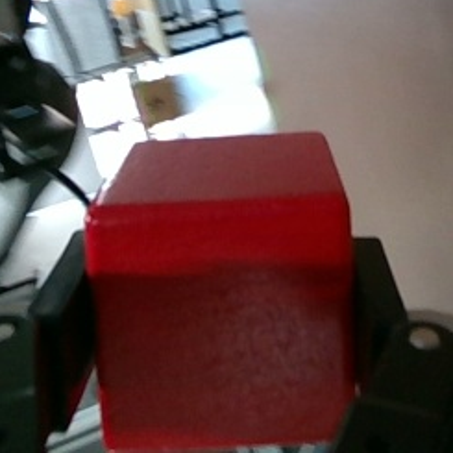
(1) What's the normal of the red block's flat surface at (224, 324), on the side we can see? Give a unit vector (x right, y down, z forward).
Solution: x=-0.05, y=0.32, z=-0.94
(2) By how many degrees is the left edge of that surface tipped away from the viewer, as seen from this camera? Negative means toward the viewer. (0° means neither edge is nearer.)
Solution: 3
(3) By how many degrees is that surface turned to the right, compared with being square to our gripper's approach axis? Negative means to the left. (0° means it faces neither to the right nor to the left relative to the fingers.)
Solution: 1
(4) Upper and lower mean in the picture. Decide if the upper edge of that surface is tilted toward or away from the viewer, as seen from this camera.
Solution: Toward the viewer.
